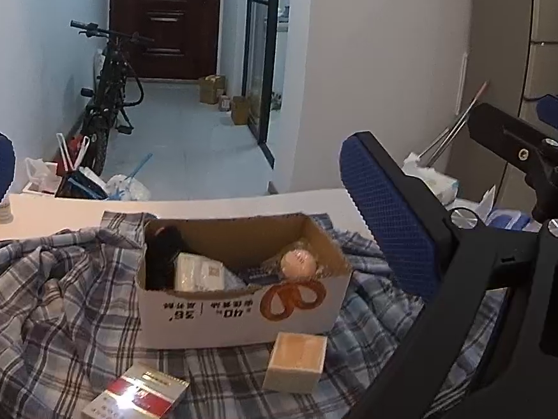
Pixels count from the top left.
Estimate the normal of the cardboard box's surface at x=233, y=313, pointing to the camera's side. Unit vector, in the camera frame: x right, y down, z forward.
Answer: x=0.28, y=0.48, z=-0.83
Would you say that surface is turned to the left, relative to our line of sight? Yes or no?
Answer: no
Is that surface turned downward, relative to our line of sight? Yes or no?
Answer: yes
